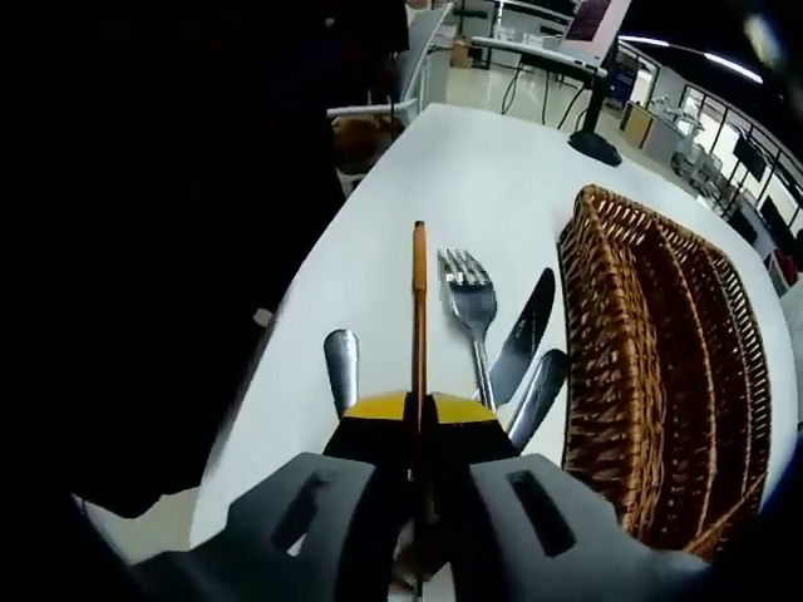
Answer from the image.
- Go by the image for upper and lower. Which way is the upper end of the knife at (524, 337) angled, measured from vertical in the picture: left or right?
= Right.
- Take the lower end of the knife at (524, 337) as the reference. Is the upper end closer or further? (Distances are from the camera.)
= Further.
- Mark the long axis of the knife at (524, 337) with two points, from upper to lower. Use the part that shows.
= (551, 269) and (491, 403)
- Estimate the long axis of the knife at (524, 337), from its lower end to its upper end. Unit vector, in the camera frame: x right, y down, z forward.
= x=0.58, y=-0.69, z=0.42
